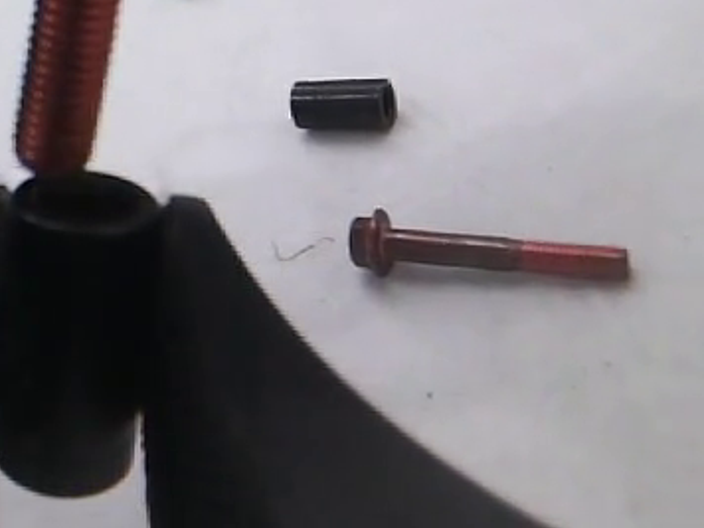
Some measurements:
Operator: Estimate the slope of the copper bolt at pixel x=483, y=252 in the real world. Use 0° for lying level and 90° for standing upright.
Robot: 2 degrees
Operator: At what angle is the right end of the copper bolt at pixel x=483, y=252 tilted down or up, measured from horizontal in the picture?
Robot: 5 degrees down
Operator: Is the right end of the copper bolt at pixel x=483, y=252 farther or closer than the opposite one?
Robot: closer
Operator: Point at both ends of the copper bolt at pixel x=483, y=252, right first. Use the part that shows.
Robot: x=629, y=264 and x=350, y=241
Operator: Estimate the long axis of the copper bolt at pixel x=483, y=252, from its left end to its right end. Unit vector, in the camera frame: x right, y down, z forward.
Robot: (0.94, 0.06, -0.33)
